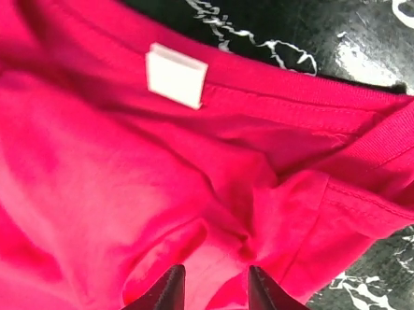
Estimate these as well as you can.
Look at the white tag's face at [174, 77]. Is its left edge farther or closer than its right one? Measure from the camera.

Farther.

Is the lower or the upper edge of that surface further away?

Lower.

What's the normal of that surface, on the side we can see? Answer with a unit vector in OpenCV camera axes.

(-0.35, 0.81, -0.46)

